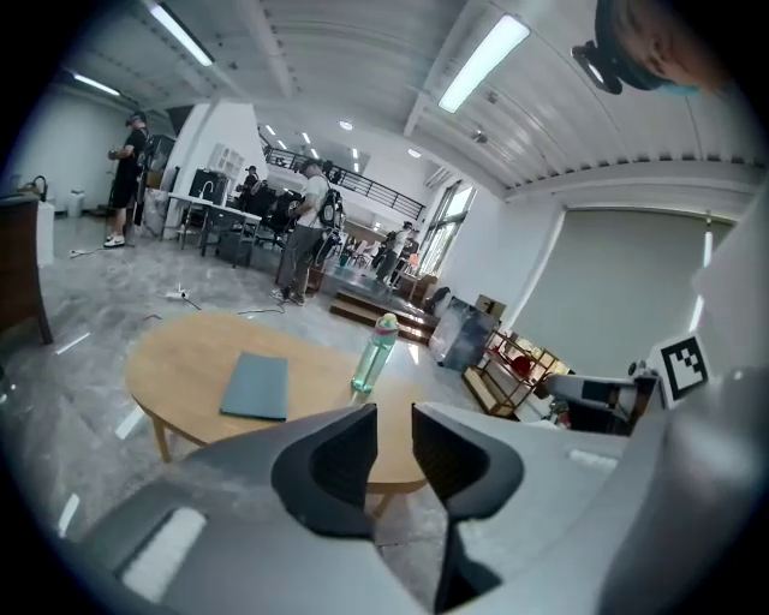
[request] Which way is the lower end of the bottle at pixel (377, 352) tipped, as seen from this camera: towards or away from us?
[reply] away
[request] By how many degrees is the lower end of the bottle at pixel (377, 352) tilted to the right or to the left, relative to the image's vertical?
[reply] left by 26 degrees
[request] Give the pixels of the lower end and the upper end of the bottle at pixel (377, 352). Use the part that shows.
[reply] (358, 391) and (395, 315)
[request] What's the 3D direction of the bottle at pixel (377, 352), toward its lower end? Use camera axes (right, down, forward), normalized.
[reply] (-0.40, 0.88, 0.25)
